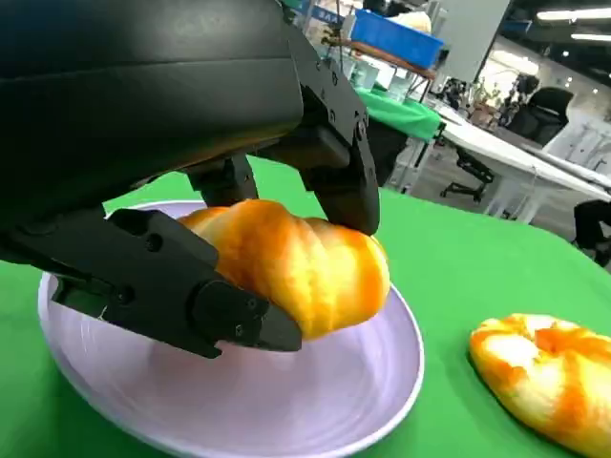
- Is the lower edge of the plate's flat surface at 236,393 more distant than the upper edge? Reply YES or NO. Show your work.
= Normal (right, down, forward): [0.29, -0.86, -0.43]
Result: NO
